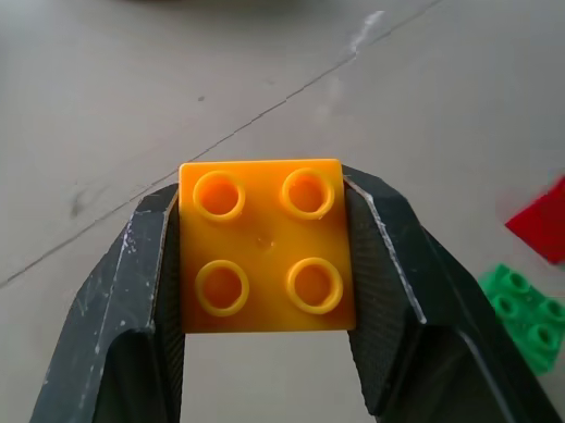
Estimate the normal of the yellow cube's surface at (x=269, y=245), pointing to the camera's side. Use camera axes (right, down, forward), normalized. (0.11, -0.22, -0.97)
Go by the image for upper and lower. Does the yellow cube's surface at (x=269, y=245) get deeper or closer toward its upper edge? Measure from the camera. Deeper.
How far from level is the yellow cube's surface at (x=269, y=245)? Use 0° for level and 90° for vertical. 23°.
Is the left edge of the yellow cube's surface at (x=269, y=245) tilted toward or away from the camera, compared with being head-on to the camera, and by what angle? 5° toward.
